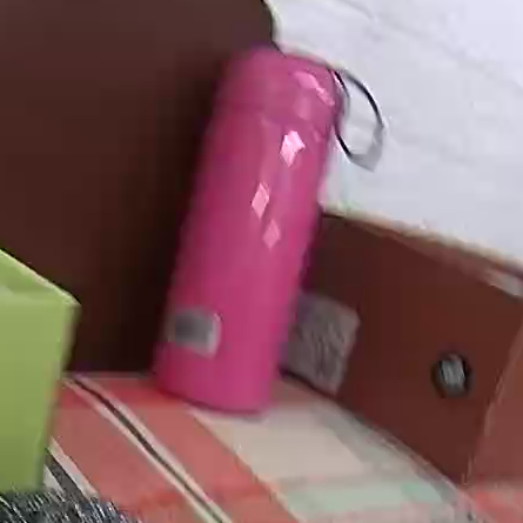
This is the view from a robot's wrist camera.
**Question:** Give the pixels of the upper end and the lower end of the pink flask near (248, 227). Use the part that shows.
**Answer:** (288, 51) and (209, 406)

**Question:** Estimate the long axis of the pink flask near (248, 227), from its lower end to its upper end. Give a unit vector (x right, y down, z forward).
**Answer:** [0.22, -0.97, 0.06]

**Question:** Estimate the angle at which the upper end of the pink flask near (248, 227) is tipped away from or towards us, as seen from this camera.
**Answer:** away by 6°

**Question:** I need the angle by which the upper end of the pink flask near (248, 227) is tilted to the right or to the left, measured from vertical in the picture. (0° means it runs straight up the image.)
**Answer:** right by 12°

